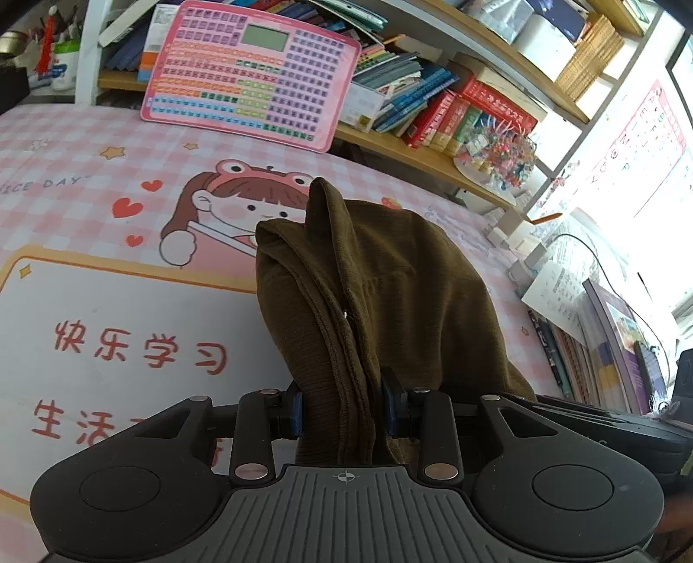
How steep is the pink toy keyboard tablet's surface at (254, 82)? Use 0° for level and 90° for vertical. 63 degrees
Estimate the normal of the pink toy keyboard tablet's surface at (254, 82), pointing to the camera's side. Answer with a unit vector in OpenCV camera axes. x=0.35, y=0.38, z=-0.86
